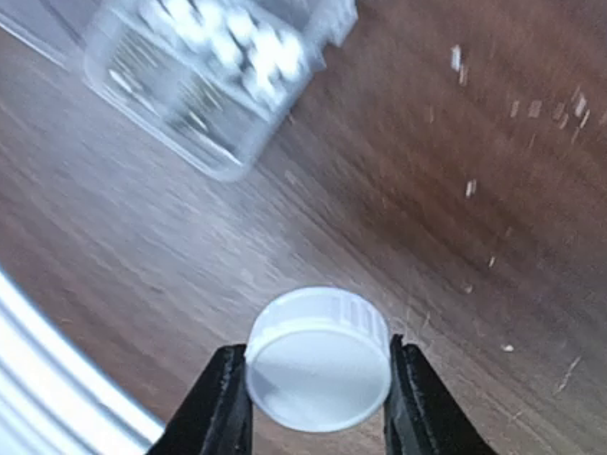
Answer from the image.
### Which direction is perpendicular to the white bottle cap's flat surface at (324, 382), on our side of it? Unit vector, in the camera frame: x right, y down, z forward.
[-0.04, 0.31, -0.95]

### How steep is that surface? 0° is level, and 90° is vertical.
6°.

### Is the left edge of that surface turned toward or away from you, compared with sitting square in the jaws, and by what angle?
Away from me by 1°.

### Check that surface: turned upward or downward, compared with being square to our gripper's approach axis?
Upward.

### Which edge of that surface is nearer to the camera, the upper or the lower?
The upper edge.

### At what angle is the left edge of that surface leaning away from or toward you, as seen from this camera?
0°.

